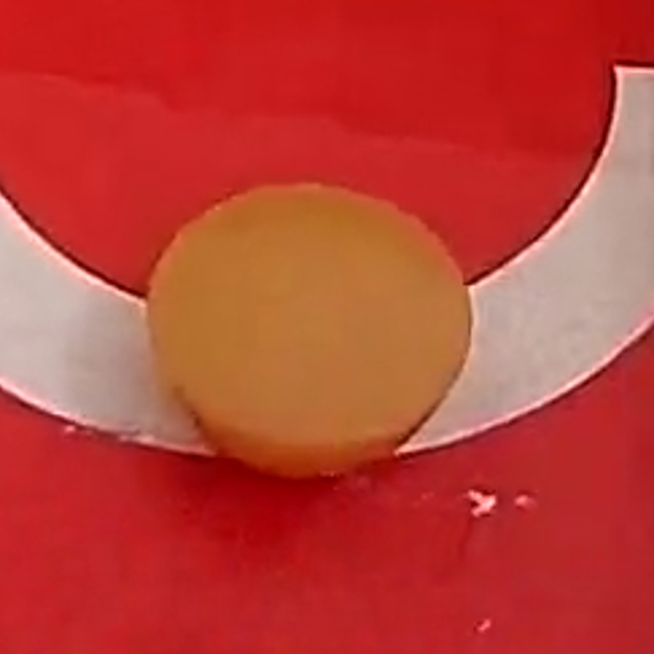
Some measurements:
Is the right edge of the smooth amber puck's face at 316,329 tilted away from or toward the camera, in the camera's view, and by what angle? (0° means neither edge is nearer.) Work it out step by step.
Normal (right, down, forward): (0.08, -0.53, -0.85)
Result: 5 deg away from the camera

